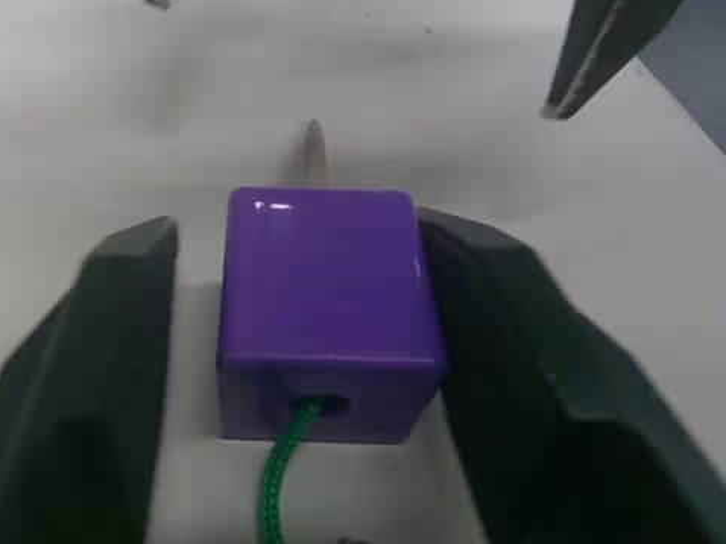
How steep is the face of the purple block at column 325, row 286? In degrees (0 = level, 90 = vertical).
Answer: 1°
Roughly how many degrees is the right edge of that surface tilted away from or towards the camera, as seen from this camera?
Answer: 6° away
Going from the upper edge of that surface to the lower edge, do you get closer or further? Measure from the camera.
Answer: closer
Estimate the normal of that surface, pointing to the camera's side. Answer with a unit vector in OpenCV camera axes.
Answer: [0.14, -0.55, -0.82]
